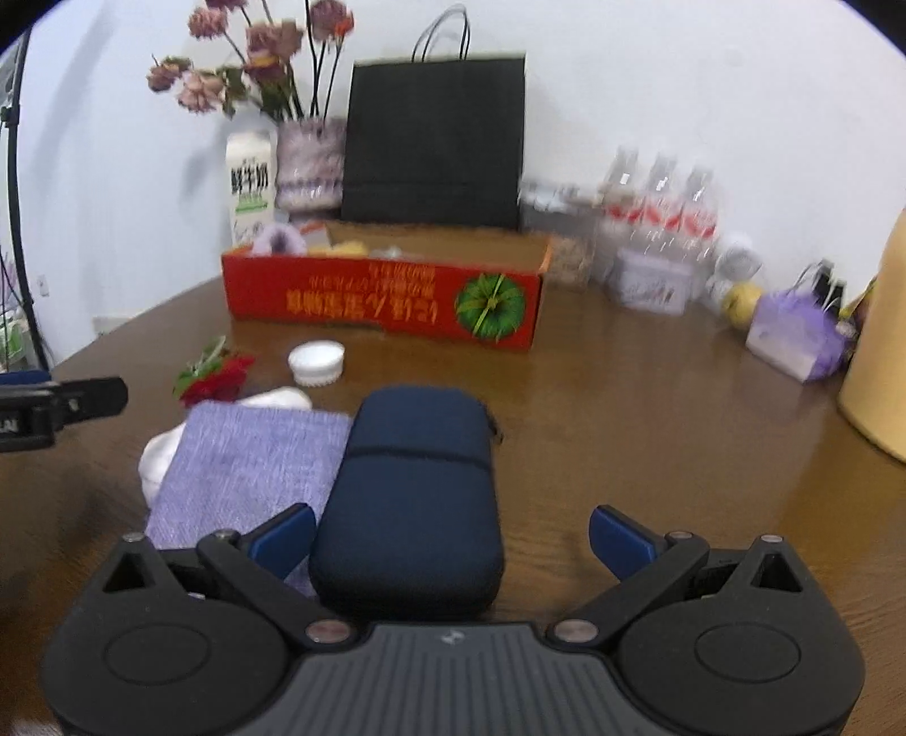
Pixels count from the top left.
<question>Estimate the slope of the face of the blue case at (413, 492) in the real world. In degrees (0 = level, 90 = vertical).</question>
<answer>2°</answer>
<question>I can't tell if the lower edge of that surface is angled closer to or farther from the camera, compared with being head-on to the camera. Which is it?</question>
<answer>Closer to the camera</answer>
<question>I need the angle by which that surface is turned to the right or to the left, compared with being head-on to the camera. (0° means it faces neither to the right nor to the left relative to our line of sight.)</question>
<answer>To the right by 1°</answer>
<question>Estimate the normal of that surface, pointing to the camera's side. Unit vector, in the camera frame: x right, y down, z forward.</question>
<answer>x=0.07, y=-0.89, z=-0.46</answer>
